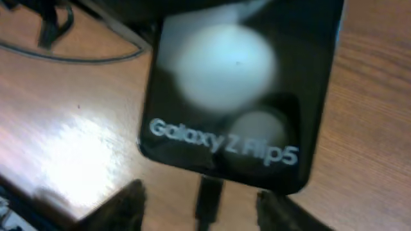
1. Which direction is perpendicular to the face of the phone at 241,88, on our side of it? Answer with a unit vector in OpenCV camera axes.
(-0.22, 0.01, -0.97)
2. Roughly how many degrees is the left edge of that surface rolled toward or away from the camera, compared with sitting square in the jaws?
13° away
